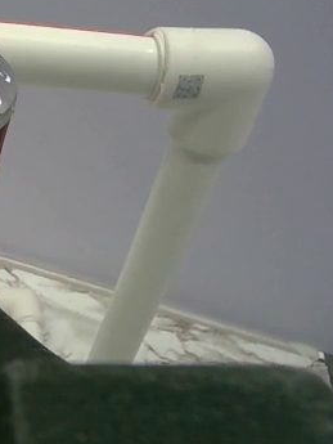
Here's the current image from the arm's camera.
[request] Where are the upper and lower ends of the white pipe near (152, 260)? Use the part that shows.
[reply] (196, 150) and (107, 370)
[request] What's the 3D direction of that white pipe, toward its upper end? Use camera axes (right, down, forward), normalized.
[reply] (0.29, -0.76, -0.58)
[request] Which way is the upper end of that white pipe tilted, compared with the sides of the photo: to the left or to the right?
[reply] to the right
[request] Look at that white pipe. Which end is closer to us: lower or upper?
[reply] the upper end
